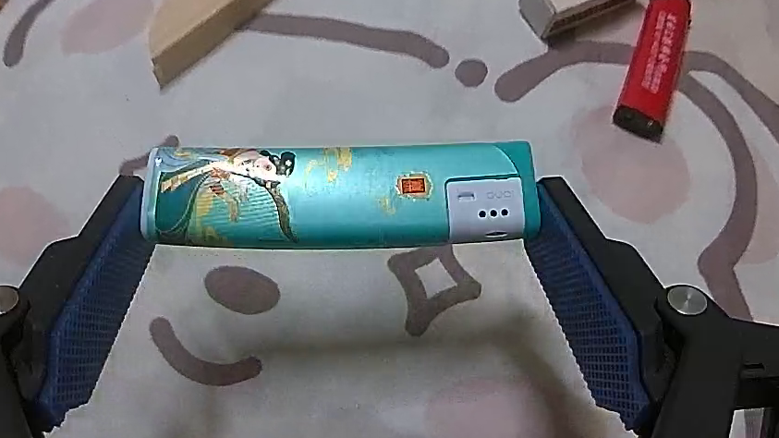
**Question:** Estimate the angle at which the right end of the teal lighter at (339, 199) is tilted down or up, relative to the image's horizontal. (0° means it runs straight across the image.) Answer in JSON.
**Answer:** {"direction": "up", "degrees": 1}

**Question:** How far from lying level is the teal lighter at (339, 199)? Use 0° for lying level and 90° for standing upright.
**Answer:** 4 deg

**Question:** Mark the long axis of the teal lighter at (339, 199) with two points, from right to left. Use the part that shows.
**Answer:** (537, 189) and (141, 196)

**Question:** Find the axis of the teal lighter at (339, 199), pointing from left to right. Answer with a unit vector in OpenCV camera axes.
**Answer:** x=1.00, y=-0.03, z=0.07

